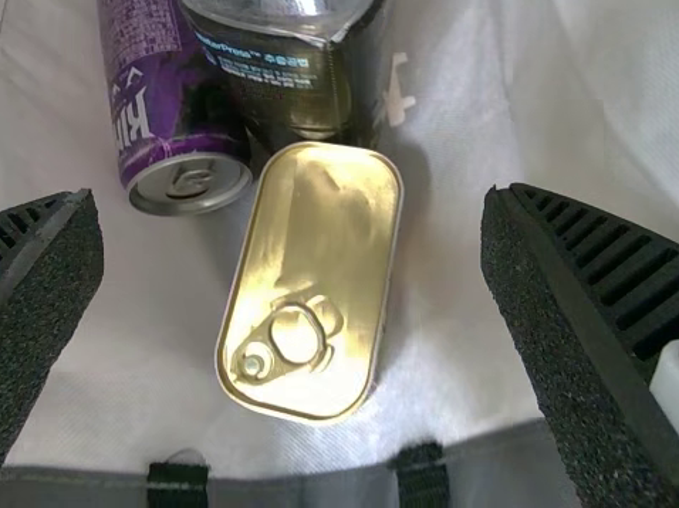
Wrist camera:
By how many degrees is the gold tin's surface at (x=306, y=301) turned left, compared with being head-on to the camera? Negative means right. 7
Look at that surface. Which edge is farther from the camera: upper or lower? Upper.
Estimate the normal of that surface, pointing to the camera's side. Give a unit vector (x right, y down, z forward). (-0.06, -0.24, -0.97)
